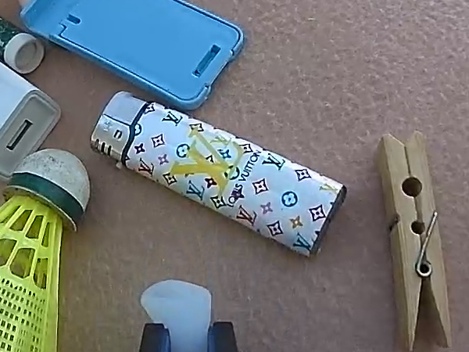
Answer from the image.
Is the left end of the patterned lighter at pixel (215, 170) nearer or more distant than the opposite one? more distant
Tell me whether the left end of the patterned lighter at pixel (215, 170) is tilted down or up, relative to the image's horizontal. up
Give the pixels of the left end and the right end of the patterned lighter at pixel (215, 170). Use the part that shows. (98, 117) and (331, 226)
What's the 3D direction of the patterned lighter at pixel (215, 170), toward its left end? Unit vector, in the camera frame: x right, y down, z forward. (-0.85, -0.40, 0.34)
